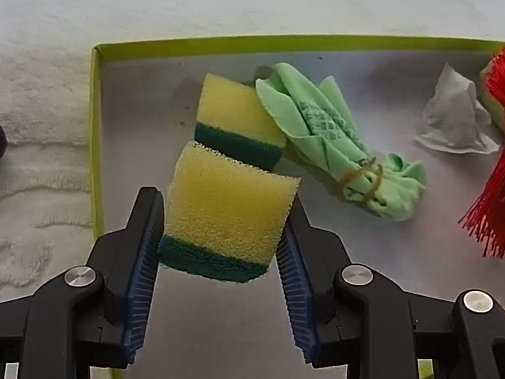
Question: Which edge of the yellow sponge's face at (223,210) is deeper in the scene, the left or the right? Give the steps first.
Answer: Normal (right, down, forward): (0.28, -0.16, -0.95)
Result: Right

